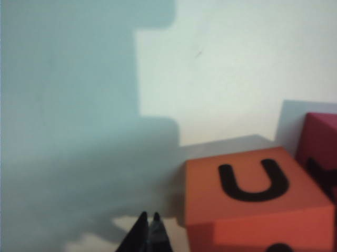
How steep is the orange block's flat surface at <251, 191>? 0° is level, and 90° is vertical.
87 deg

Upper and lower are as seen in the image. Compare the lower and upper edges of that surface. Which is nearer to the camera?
lower

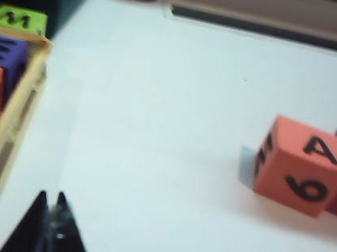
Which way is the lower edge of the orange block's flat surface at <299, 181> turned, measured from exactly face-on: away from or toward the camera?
away

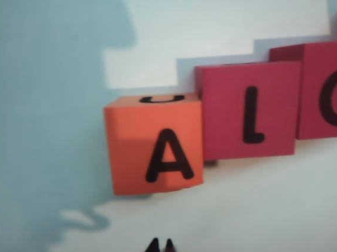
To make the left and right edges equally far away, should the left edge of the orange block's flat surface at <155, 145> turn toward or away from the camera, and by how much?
turn it toward the camera by 4 deg

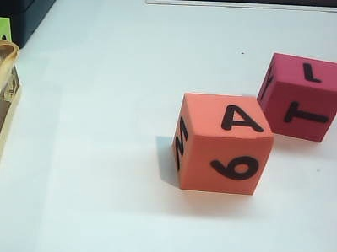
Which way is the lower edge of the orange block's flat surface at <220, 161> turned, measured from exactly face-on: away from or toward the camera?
away

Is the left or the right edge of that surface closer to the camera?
left

